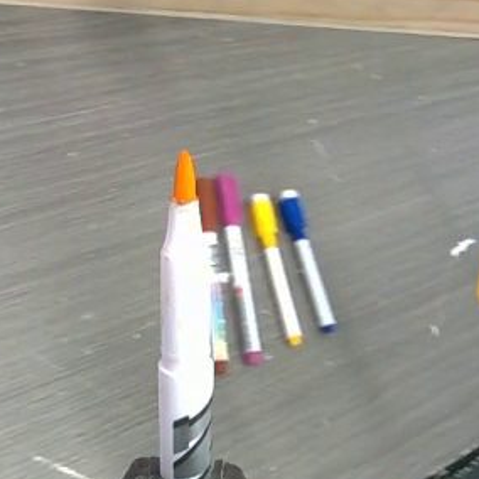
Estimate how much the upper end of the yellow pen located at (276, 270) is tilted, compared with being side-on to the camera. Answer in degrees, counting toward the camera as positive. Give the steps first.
Ends: upper (257, 193); lower (295, 345)
Axis, lower to upper (right, down, forward): [-0.24, -0.91, 0.33]
Result: -16
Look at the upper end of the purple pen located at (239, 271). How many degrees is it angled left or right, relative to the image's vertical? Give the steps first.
Ends: upper (223, 173); lower (254, 365)
Result: 9° left.
